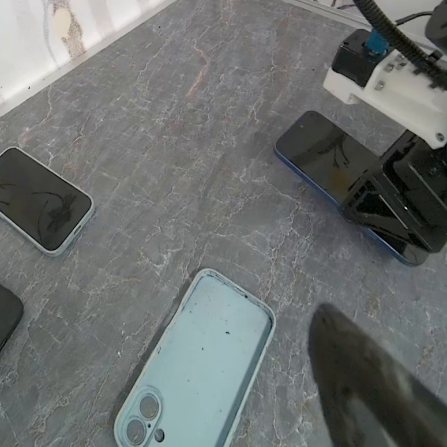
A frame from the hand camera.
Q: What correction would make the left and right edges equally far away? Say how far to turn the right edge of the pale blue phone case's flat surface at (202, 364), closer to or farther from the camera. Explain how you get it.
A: Normal (right, down, forward): x=0.06, y=-0.49, z=-0.87
Result: turn it closer to the camera by 1°
